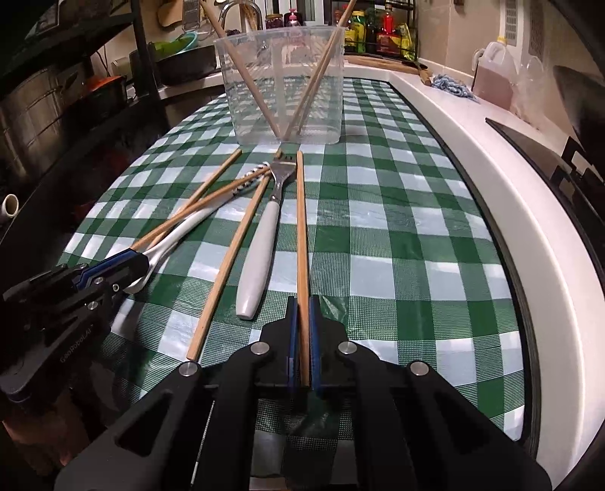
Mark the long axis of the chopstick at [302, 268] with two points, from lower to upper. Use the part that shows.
[305, 386] and [299, 150]
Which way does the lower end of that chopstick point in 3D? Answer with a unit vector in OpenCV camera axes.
x=0.02, y=0.72, z=-0.69
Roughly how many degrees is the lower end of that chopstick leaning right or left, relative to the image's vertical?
2° right
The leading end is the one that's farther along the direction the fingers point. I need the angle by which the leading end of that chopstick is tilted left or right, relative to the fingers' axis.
1° left
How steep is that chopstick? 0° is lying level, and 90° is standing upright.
5°
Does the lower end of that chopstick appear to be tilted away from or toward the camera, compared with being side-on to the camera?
toward the camera
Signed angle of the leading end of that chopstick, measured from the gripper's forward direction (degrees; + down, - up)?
-32
